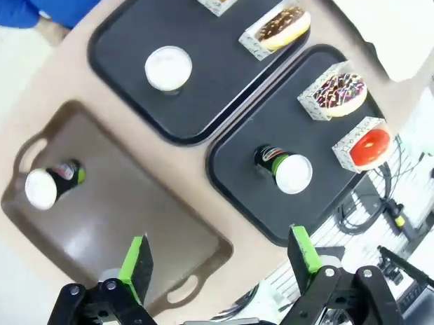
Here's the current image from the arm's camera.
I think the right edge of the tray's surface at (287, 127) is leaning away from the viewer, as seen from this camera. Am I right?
Yes
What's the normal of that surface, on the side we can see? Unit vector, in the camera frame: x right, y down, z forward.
x=0.13, y=0.20, z=-0.97
